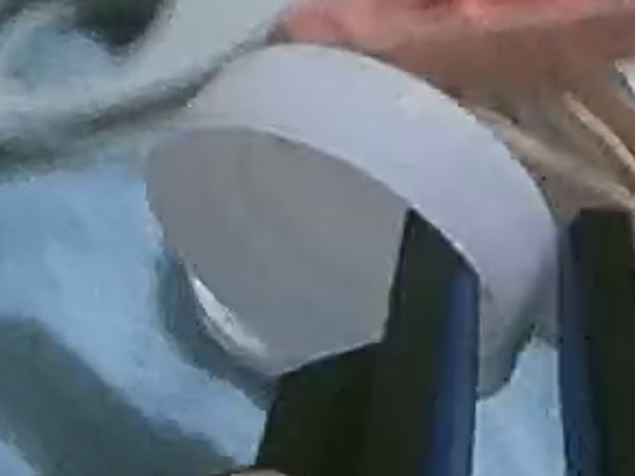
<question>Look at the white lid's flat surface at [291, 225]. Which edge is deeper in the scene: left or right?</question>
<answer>Left</answer>
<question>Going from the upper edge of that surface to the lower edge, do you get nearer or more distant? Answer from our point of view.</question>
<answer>More distant</answer>
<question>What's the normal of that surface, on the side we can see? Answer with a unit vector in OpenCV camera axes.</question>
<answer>[-0.49, 0.61, -0.63]</answer>
